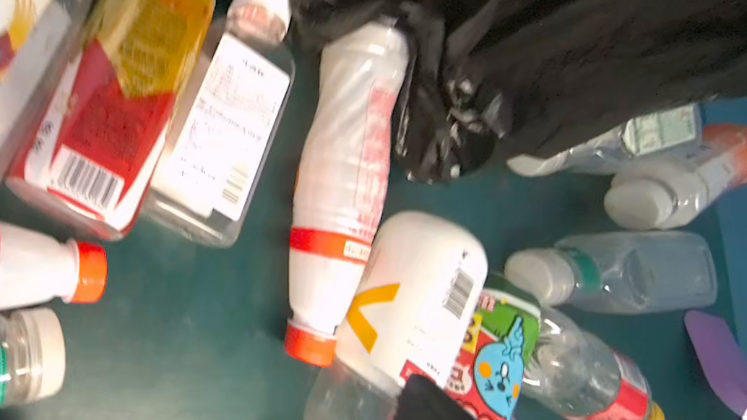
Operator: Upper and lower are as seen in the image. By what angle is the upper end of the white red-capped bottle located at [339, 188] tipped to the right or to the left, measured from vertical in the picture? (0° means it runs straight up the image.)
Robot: 9 degrees right
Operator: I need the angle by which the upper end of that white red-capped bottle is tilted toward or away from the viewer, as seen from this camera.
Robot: 3 degrees away
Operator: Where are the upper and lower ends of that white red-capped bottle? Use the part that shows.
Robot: [366, 21] and [309, 363]
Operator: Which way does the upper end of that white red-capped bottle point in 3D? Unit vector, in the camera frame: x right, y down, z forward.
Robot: x=0.19, y=-0.98, z=0.03
